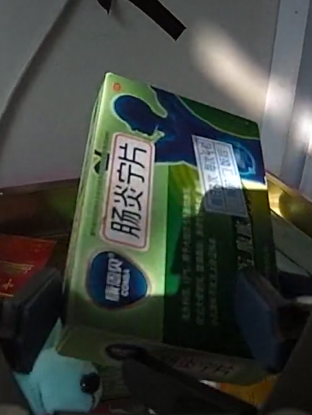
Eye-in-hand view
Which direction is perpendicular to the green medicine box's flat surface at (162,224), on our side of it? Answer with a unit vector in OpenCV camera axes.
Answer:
x=0.38, y=-0.54, z=-0.75
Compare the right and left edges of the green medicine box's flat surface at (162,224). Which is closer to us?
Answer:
left
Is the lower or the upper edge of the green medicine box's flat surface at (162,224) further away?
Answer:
upper
